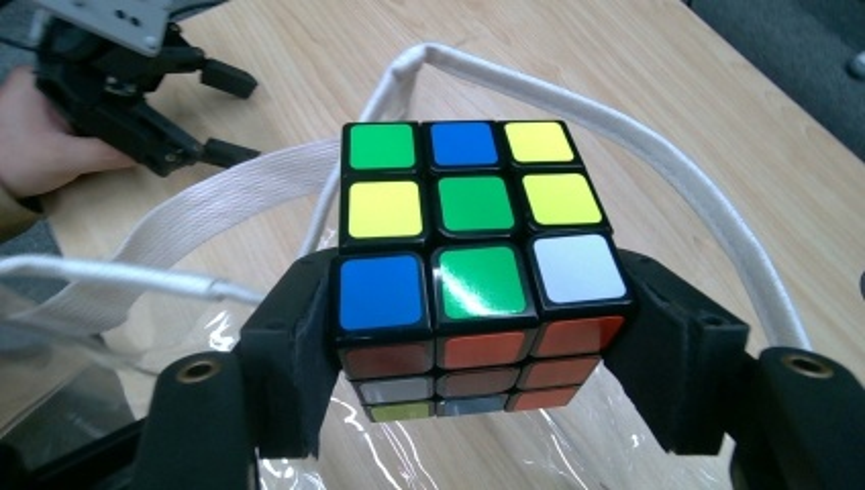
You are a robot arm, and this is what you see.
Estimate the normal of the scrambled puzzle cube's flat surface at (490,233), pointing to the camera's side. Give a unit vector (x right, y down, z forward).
x=0.02, y=-0.52, z=-0.85
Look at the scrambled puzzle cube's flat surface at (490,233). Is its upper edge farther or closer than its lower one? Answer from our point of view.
Farther
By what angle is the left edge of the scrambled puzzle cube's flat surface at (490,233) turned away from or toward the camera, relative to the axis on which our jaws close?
Toward by 1 deg
